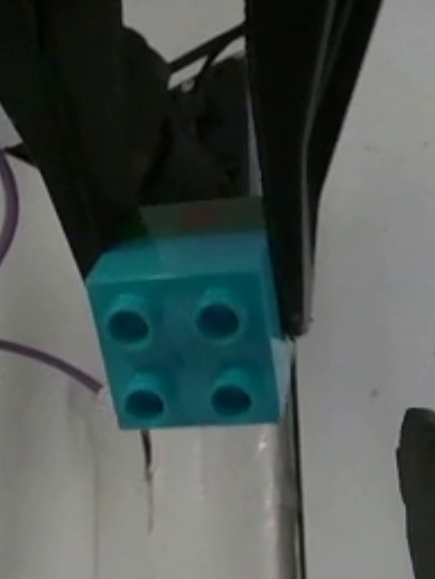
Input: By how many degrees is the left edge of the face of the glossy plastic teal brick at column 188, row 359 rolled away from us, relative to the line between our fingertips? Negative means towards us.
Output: 6
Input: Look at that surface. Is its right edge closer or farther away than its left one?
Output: closer
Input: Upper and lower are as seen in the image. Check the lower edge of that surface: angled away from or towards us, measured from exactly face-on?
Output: away from us
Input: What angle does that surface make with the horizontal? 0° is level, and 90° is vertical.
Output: 56 degrees
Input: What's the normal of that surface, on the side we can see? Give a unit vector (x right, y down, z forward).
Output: [-0.12, 0.41, -0.90]
